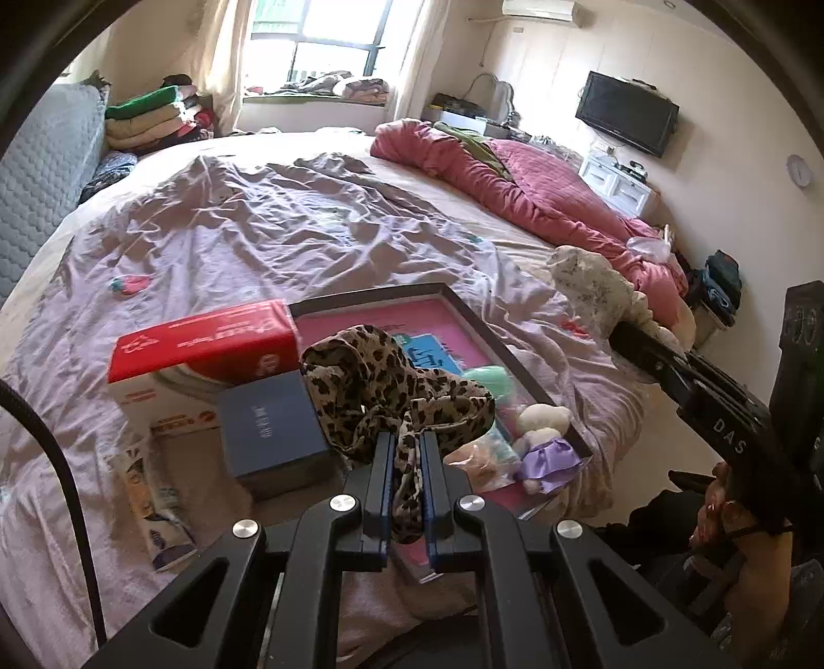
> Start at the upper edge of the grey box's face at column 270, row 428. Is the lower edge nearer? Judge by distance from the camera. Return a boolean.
true
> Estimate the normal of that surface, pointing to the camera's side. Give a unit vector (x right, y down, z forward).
[0.19, -0.68, -0.71]
